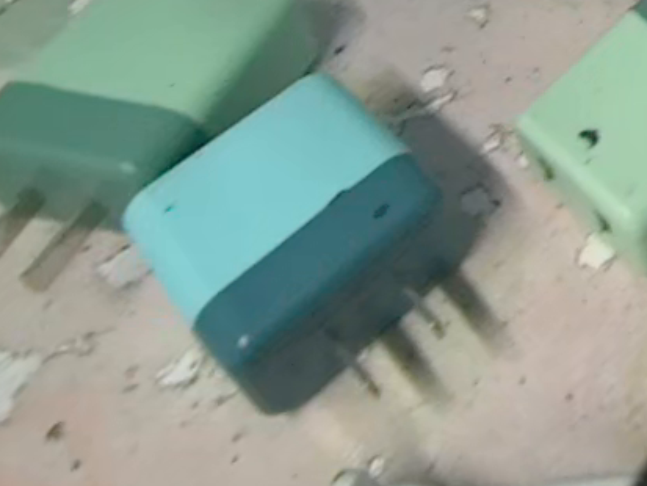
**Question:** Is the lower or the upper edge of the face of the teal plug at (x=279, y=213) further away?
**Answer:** The upper edge.

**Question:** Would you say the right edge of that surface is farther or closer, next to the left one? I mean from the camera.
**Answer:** Closer.

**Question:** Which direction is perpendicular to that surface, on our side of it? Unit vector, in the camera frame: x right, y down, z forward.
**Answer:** (-0.35, -0.48, -0.81)

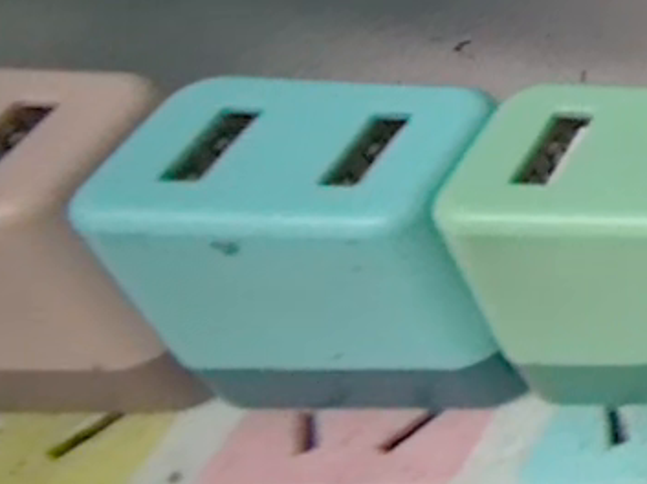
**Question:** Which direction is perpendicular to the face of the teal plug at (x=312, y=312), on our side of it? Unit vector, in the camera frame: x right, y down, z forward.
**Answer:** (-0.41, 0.77, -0.50)

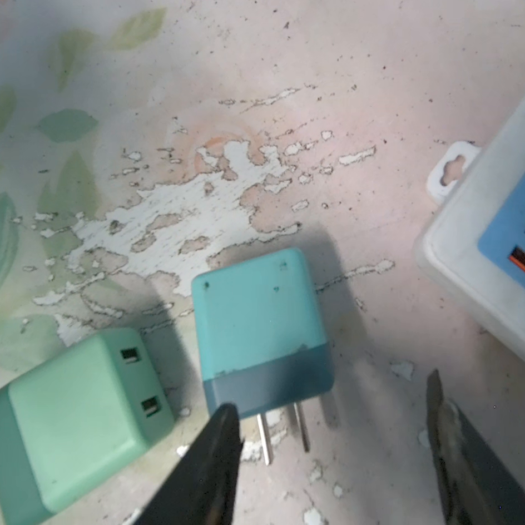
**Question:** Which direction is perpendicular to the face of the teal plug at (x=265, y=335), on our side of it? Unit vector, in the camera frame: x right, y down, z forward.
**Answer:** (-0.21, -0.14, -0.97)

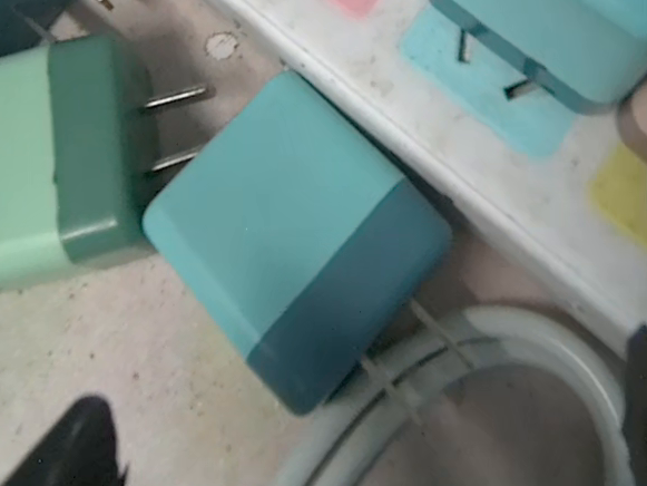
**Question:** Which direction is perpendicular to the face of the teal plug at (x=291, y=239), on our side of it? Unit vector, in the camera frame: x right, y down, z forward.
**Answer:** (-0.14, -0.12, -0.98)

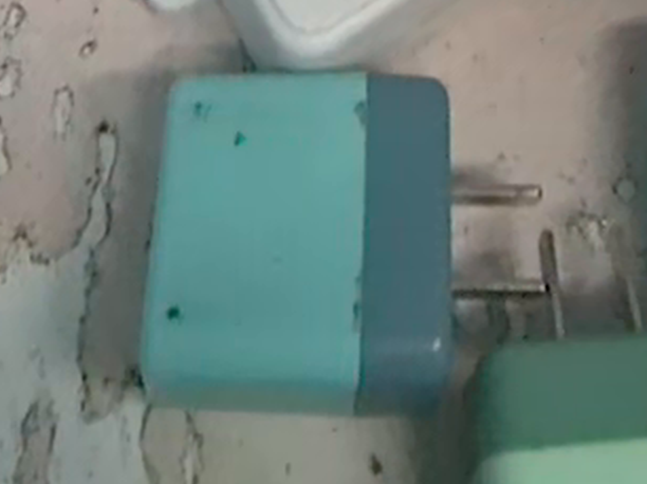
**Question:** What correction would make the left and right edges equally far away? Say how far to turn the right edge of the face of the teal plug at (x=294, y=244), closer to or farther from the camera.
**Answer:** 0°.

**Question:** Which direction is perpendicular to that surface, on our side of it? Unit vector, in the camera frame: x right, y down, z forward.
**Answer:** (0.01, -0.25, -0.97)

